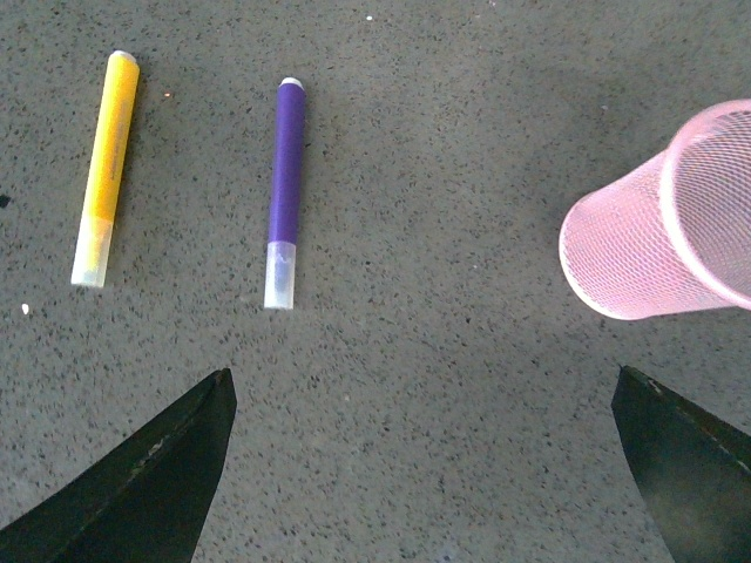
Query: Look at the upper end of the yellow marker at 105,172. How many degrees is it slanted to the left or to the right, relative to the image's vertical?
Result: to the right by 9 deg
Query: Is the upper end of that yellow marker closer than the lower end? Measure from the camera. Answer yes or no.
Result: no
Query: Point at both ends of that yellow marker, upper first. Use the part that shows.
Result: 125,52 and 86,285
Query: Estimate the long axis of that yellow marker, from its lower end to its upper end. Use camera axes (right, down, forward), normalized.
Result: x=0.07, y=-0.98, z=0.16
